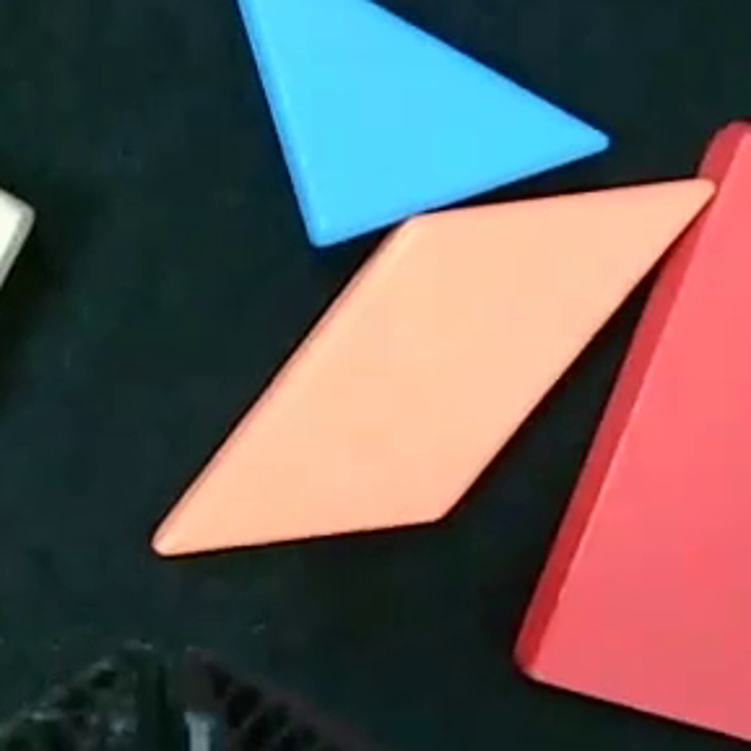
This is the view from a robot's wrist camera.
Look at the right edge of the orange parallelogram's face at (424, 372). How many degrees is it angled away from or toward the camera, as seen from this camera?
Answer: 10° away
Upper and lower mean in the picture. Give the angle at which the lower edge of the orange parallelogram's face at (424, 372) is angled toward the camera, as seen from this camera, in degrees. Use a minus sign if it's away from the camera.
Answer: -7
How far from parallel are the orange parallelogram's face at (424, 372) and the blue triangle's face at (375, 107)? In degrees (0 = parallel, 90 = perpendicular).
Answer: 4°
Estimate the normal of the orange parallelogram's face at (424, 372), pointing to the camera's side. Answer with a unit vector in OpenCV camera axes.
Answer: [0.14, 0.11, -0.98]
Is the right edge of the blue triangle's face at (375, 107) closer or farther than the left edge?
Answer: farther
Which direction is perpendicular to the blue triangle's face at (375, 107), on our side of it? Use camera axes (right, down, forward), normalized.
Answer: [0.18, 0.06, -0.98]
